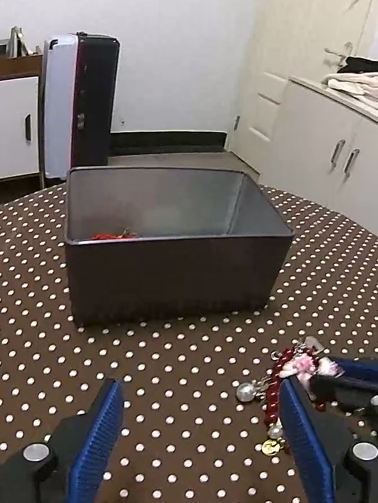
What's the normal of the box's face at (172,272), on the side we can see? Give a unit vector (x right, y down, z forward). x=0.26, y=0.63, z=-0.73
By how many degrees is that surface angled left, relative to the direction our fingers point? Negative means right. -19
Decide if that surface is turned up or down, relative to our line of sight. down
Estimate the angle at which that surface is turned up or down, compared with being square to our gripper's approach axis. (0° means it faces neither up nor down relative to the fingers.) down by 33 degrees
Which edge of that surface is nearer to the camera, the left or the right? the left edge
